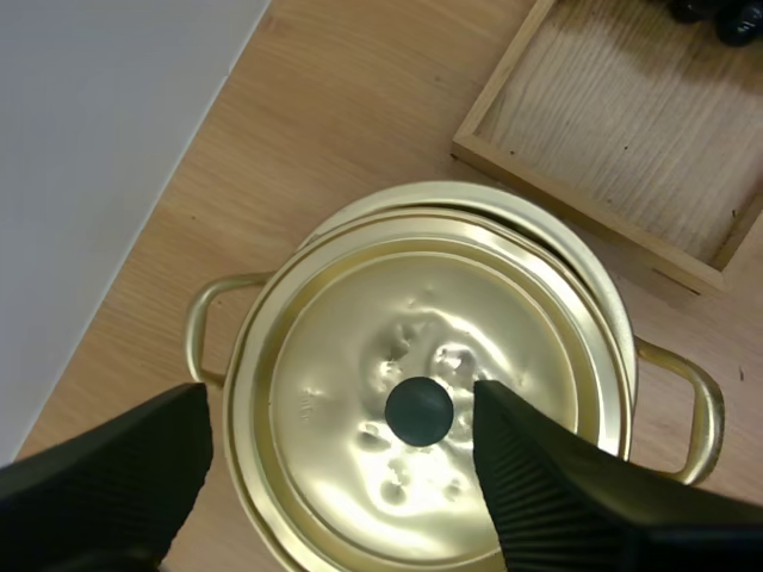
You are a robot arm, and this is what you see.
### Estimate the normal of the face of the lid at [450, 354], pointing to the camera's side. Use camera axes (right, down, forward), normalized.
[-0.11, -0.02, -0.99]

